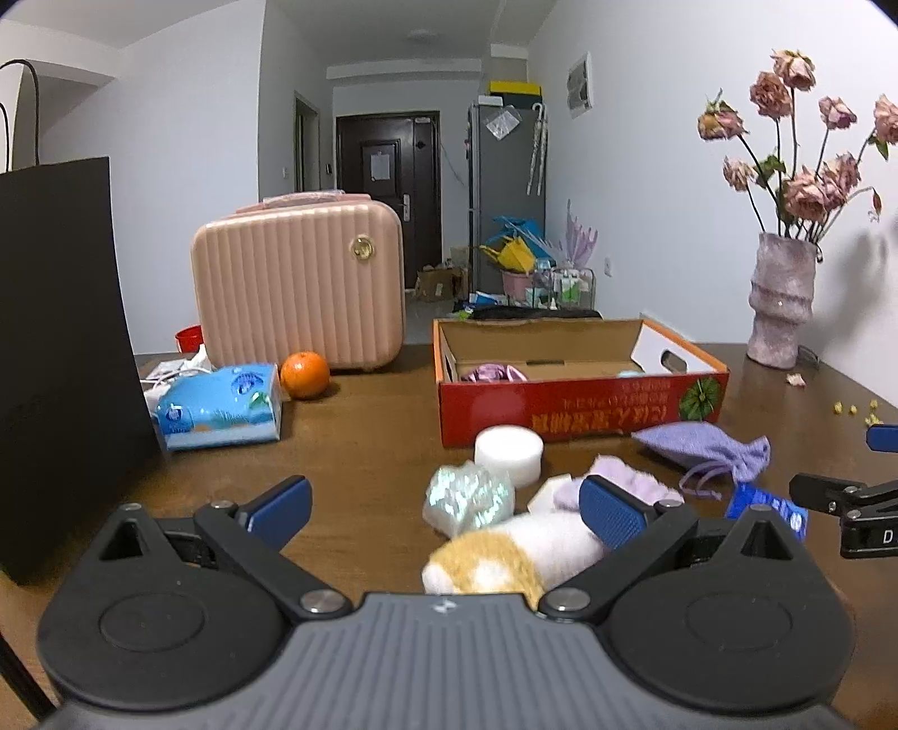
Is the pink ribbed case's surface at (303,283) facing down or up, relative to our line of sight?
down

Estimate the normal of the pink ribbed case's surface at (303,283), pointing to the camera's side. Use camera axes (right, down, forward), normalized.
(0.08, 0.36, -0.93)

